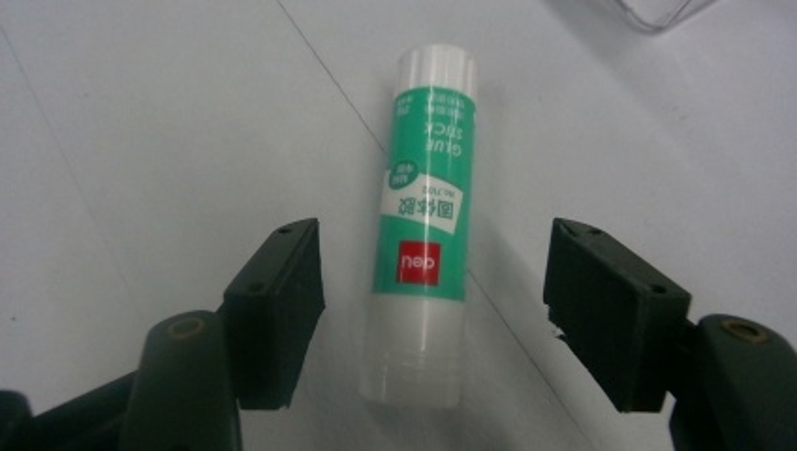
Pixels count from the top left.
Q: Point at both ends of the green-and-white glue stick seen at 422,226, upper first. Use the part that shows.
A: 434,46 and 410,405
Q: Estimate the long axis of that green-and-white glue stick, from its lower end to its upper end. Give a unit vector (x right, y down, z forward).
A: [0.08, -0.97, 0.21]
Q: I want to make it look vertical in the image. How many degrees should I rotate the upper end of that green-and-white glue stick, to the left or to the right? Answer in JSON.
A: {"turn": "left", "degrees": 4}
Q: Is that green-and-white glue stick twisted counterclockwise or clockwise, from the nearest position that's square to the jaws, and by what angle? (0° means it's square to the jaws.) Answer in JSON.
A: {"direction": "CW", "degrees": 5}
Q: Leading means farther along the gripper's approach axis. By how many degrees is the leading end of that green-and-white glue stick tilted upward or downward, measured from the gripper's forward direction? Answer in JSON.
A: {"direction": "up", "degrees": 60}
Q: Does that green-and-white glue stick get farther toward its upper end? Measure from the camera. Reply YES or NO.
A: YES
